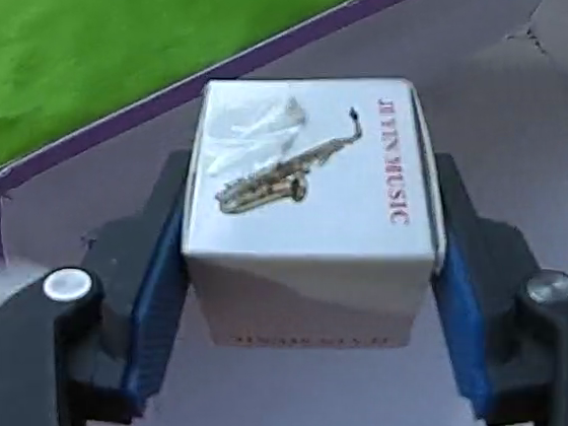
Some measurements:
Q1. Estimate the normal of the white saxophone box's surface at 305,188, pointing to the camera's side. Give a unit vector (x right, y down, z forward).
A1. (-0.04, -0.50, -0.86)

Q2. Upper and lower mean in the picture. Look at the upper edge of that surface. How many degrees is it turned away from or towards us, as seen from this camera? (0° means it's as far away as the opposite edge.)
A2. 32 deg away

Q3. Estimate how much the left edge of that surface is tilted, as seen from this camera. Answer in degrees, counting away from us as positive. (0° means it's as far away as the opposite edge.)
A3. 1

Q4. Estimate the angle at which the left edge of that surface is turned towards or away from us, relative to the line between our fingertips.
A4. 0 deg

